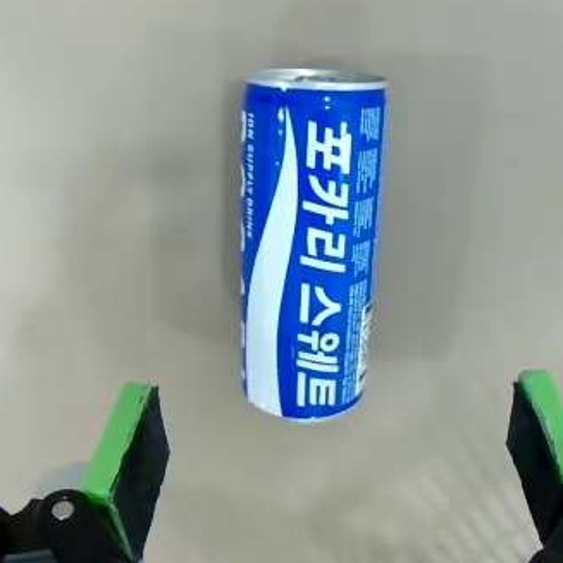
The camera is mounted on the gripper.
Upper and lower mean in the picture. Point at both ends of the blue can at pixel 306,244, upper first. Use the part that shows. 306,69 and 307,419
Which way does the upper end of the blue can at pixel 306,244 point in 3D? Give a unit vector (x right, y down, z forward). (-0.02, -0.92, -0.40)
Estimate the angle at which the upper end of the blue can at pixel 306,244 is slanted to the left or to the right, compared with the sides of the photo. 0 degrees
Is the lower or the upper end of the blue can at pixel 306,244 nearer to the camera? Upper
